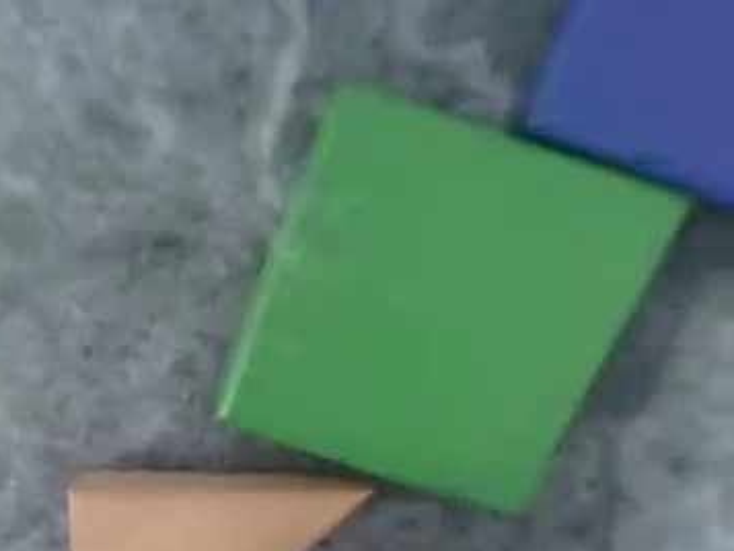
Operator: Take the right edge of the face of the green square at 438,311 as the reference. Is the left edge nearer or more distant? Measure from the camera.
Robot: nearer
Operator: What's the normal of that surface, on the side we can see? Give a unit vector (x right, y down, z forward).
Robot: (0.13, 0.11, -0.99)
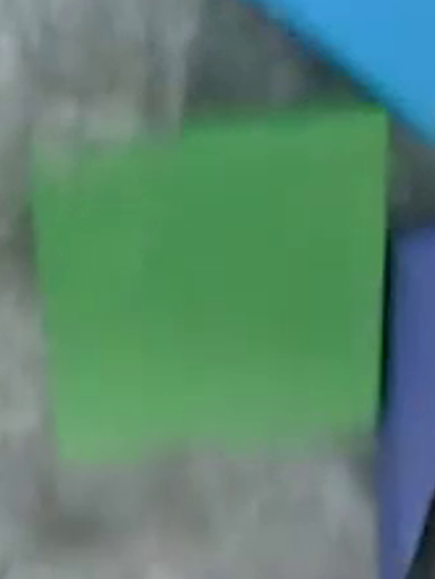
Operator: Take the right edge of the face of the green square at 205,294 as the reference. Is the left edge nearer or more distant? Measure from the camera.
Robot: nearer
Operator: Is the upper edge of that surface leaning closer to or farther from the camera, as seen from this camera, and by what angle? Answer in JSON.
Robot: {"direction": "closer", "degrees": 26}
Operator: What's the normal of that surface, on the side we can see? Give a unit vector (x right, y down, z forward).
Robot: (0.20, 0.42, -0.88)
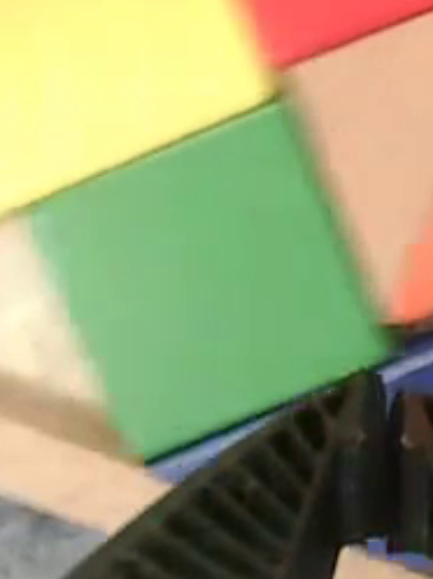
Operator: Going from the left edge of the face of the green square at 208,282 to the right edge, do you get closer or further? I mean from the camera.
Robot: closer
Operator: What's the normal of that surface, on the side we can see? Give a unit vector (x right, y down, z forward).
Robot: (-0.19, 0.20, -0.96)
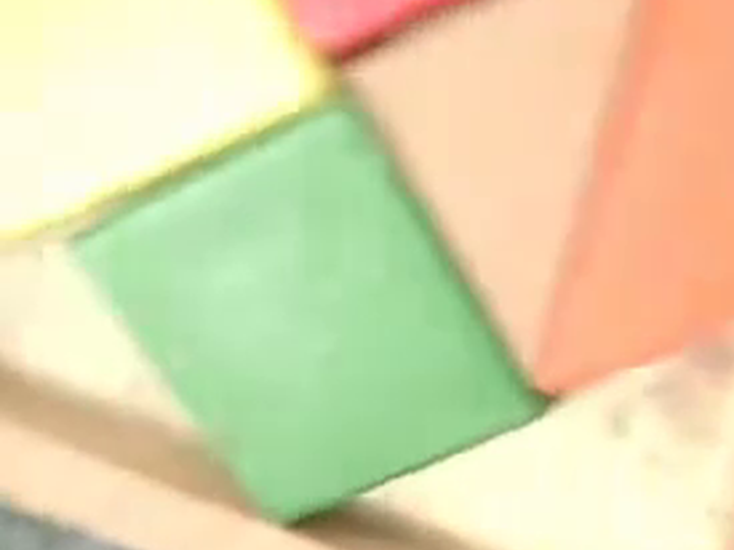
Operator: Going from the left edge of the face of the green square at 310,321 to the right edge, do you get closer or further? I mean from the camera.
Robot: closer
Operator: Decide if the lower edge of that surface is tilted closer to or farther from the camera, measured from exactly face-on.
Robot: farther
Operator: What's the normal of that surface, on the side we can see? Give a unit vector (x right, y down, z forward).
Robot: (-0.34, 0.31, -0.89)
